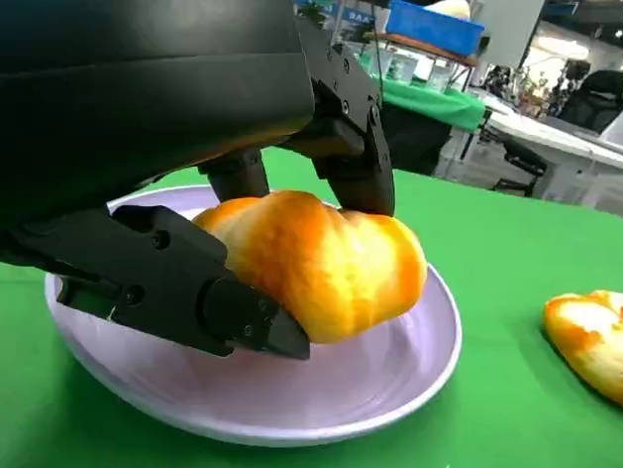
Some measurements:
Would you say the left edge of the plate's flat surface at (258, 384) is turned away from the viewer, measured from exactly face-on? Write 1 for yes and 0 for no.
0
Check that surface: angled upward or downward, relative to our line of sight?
Up
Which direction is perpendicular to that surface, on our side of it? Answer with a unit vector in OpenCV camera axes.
(0.22, -0.87, -0.45)
